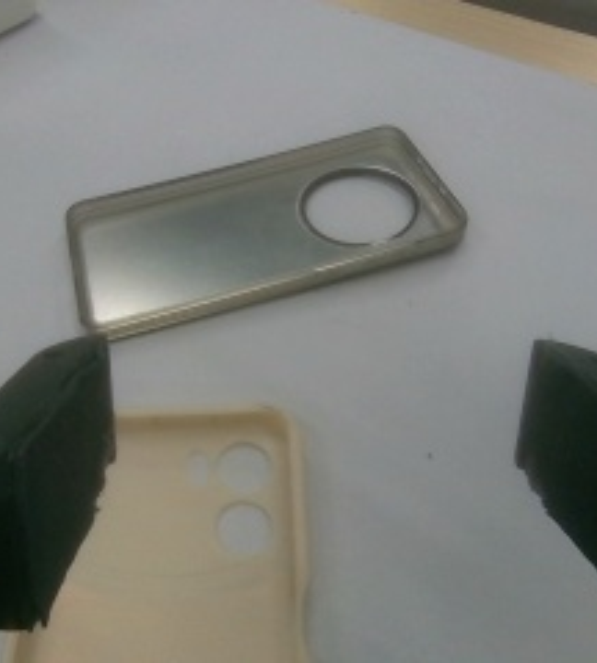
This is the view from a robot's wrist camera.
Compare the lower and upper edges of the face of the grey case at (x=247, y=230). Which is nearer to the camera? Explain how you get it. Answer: Normal (right, down, forward): (-0.01, -0.60, -0.80)
Result: lower
